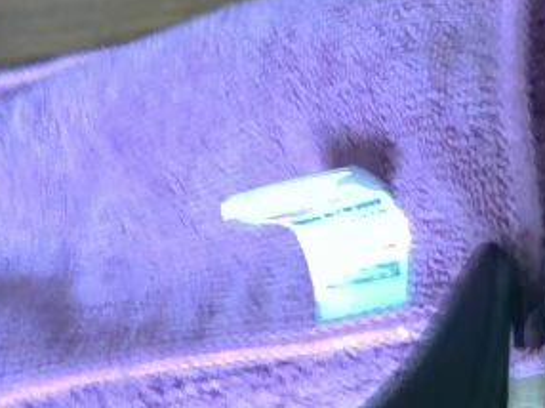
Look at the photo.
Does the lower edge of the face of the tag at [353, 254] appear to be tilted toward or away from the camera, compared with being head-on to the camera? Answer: away
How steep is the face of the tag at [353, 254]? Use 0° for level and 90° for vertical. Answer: 16°
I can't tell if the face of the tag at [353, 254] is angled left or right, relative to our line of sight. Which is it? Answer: left
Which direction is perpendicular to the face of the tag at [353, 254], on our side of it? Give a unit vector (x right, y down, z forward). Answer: x=-0.70, y=0.20, z=-0.68
